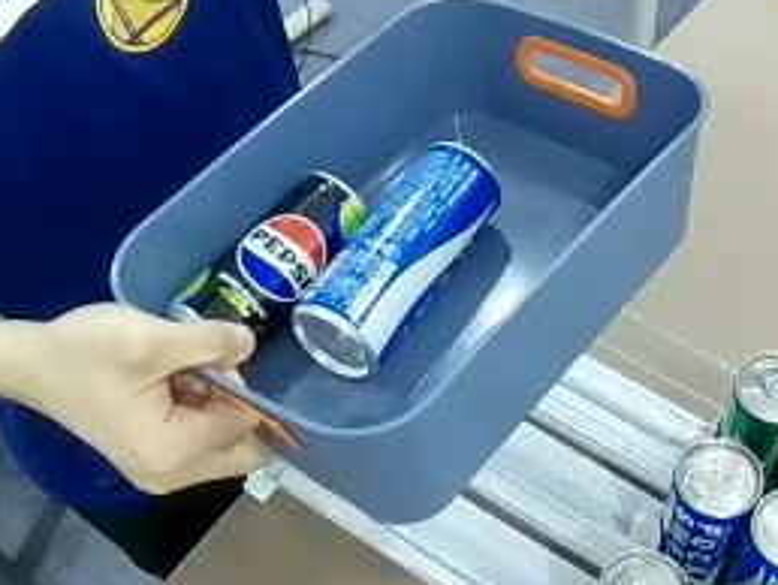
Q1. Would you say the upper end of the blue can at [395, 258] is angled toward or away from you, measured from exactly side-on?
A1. Away

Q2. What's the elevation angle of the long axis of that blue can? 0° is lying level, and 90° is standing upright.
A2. 1 degree

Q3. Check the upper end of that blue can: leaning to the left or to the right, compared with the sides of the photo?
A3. Right

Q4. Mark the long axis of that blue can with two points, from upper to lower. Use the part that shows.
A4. [477, 156] and [315, 361]

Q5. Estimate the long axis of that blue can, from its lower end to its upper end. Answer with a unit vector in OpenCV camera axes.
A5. [0.54, -0.70, 0.46]

